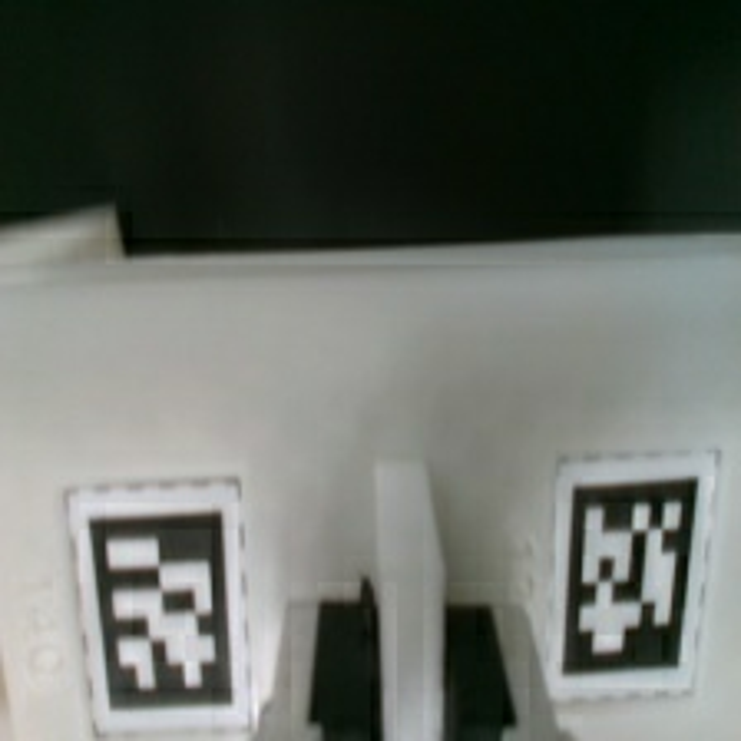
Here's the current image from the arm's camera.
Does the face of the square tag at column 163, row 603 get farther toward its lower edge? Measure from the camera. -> yes
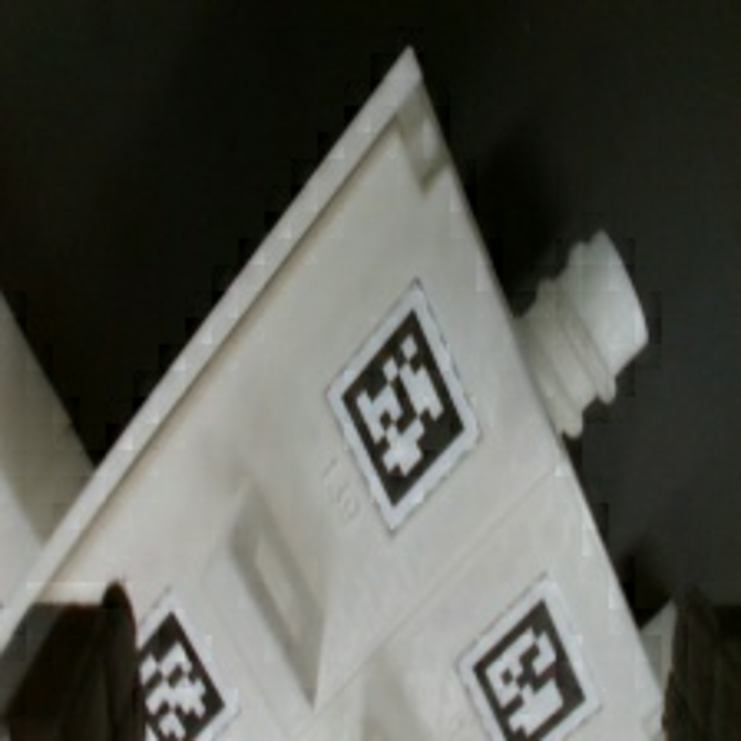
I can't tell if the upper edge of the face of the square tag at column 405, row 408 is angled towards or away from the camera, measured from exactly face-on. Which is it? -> towards
